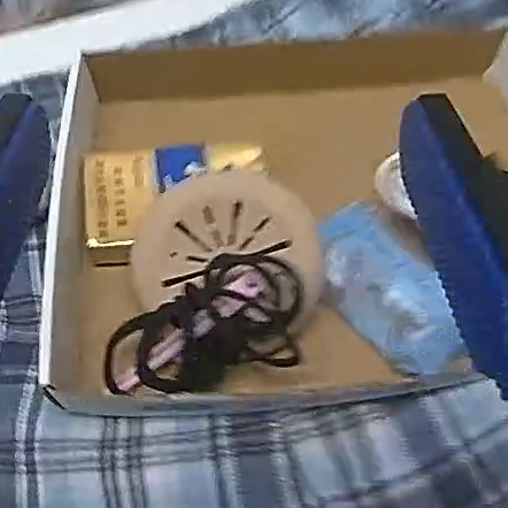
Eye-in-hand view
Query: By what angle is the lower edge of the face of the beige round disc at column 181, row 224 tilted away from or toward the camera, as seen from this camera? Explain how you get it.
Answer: Normal (right, down, forward): [-0.05, -0.01, -1.00]
Result: 3 deg toward the camera
